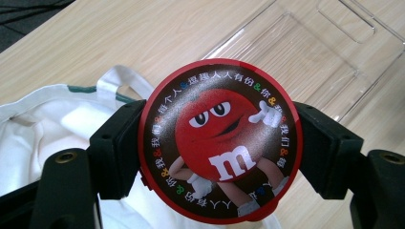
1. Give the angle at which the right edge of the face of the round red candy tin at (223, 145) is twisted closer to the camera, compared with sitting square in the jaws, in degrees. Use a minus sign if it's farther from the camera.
0
